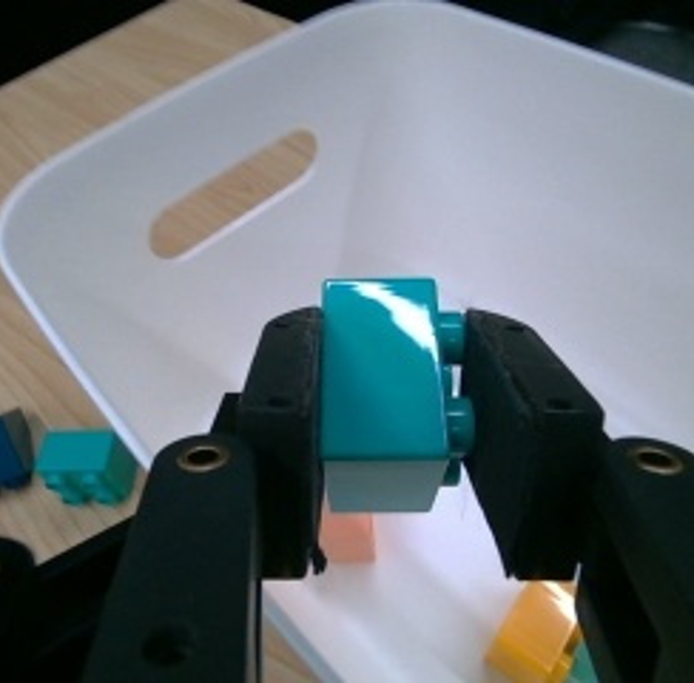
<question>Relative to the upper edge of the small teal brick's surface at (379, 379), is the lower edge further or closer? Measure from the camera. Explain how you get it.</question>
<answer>Normal (right, down, forward): [-0.06, -0.51, -0.86]
Result: Closer.</answer>
